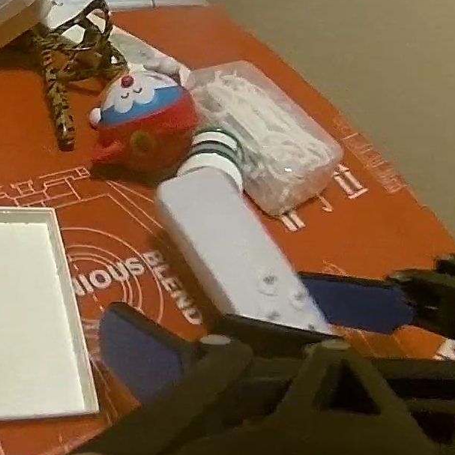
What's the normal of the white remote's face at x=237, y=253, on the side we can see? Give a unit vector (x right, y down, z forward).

(0.37, -0.57, -0.73)

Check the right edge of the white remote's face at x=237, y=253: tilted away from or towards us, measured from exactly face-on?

away

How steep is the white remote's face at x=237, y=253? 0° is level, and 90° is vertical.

8°

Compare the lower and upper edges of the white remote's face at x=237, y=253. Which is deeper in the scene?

upper

